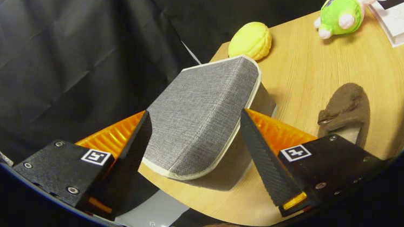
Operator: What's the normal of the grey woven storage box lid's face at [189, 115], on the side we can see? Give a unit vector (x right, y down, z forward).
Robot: x=-0.61, y=-0.53, z=-0.59
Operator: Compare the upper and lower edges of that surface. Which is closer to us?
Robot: the lower edge
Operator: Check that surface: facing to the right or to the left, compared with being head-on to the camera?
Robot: to the left
